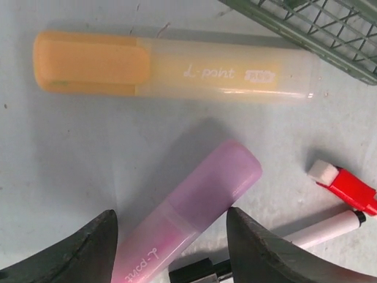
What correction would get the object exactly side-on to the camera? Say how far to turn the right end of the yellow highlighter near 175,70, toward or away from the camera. turn it 12° toward the camera
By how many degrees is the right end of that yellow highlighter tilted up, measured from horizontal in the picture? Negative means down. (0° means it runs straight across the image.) -4
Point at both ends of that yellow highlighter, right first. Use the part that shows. 316,79 and 33,61
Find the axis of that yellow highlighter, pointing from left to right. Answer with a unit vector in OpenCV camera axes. (0.98, 0.03, 0.22)
